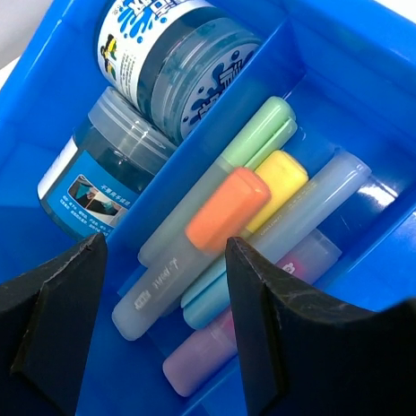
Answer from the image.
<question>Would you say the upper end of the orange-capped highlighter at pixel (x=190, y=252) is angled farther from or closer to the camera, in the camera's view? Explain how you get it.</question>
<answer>Ends: upper (x=256, y=175); lower (x=120, y=333)
Axis, lower to upper (right, down, forward): x=0.61, y=-0.73, z=-0.31
Result: Closer.</answer>
